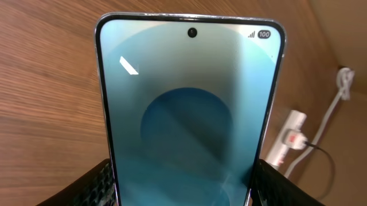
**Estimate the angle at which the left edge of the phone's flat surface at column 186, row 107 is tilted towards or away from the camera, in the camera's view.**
towards by 4 degrees

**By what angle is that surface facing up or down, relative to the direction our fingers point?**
up by 5 degrees

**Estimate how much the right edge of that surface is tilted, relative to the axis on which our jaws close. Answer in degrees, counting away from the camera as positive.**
3

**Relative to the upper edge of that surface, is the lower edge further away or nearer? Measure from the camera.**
further away

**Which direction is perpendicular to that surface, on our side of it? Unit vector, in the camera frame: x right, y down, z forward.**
x=0.05, y=0.36, z=-0.93

